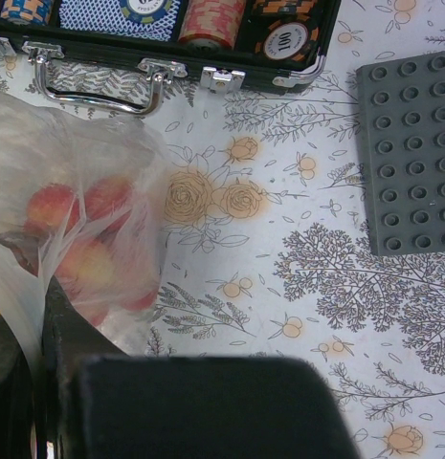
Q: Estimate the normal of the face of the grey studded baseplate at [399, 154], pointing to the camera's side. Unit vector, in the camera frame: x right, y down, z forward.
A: x=0.13, y=0.05, z=-0.99
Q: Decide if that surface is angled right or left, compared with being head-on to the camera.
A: Right
